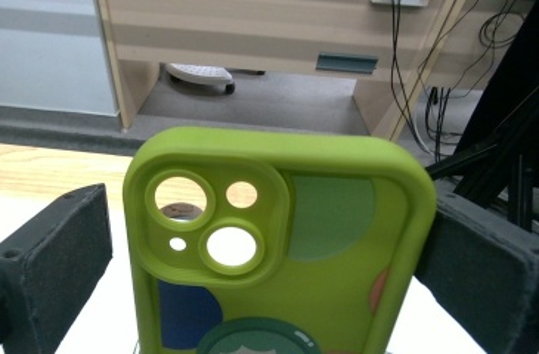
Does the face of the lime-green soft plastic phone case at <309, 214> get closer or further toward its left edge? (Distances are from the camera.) Closer.
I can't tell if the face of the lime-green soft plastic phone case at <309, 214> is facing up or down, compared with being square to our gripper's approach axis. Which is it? Down.
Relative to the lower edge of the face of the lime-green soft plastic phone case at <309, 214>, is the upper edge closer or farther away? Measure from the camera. Closer.
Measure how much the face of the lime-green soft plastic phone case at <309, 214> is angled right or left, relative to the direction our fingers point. Left by 2 degrees.
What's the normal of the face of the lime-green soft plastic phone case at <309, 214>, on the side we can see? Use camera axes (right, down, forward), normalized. [0.09, 0.44, -0.89]
